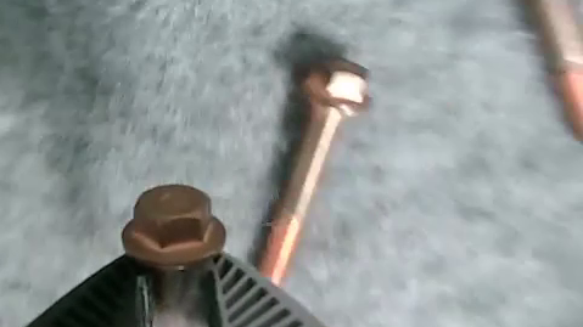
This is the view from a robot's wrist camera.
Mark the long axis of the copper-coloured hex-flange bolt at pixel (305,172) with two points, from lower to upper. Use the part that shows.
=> (268,281) and (343,60)
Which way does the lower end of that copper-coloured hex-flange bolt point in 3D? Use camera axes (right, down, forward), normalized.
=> x=-0.27, y=0.86, z=0.44
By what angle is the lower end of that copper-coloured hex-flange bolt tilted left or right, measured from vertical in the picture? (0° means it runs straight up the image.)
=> Left by 19°.
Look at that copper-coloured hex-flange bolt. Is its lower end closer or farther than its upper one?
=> Farther.
